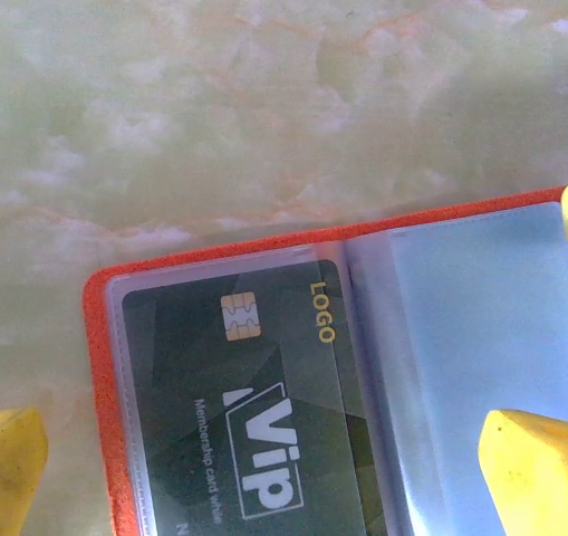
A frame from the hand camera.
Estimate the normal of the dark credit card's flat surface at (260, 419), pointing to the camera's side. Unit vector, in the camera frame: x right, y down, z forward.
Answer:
(0.27, -0.07, -0.96)
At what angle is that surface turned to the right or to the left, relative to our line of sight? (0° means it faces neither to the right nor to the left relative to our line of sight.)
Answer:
to the right by 13 deg
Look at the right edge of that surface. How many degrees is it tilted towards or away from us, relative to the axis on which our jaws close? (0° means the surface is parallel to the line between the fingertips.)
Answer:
away from us by 13 deg
